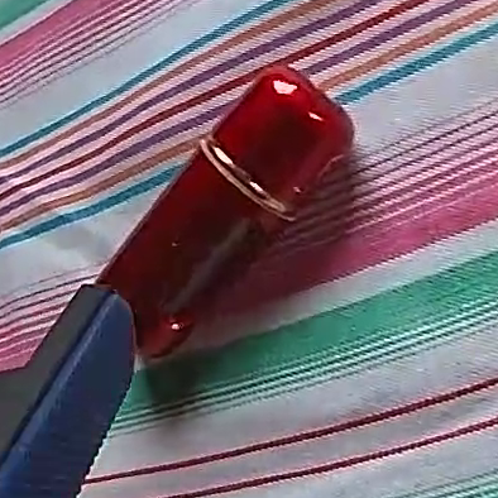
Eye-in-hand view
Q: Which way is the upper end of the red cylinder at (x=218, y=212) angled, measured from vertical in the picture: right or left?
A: Right
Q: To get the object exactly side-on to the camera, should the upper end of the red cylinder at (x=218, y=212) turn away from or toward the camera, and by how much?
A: Turn it away from the camera by 16 deg
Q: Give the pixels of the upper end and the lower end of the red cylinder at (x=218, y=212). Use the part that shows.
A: (x=319, y=88) and (x=118, y=336)
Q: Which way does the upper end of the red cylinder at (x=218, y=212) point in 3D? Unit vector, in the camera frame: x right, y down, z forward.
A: x=0.61, y=-0.74, z=-0.27
